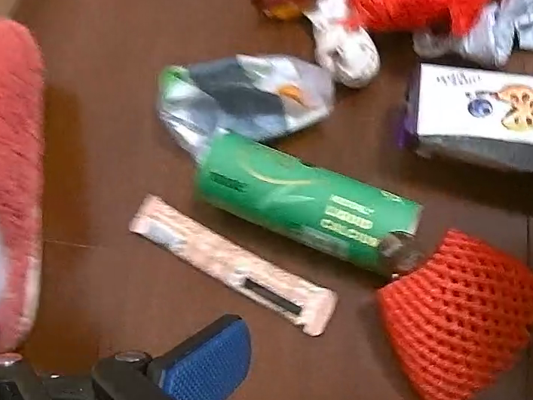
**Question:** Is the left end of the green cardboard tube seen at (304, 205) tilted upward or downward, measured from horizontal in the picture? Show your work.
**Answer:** Ends: left (201, 160); right (409, 248)
Result: upward

